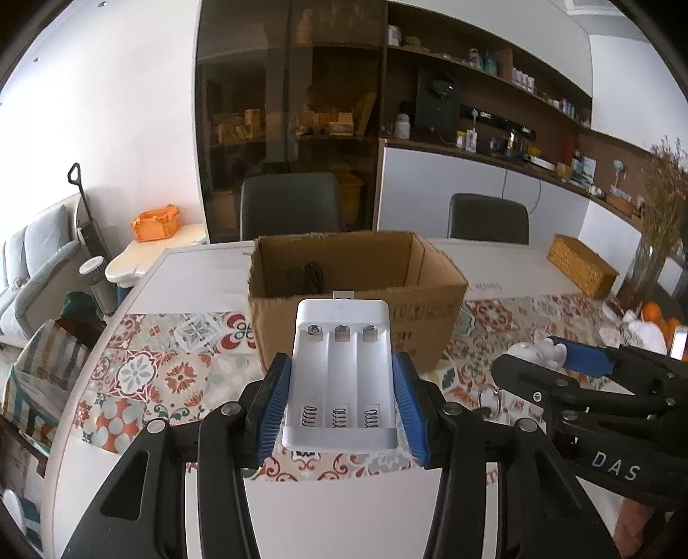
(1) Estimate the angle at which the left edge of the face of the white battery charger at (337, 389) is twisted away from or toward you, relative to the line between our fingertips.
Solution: toward by 3°
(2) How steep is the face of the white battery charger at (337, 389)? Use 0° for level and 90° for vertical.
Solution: 12°
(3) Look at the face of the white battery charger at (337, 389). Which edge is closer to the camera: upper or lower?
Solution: lower
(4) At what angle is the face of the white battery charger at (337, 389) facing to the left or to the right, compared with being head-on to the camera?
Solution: right by 3°
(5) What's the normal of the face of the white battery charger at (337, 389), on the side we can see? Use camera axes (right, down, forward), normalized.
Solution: x=0.07, y=-0.70, z=-0.71
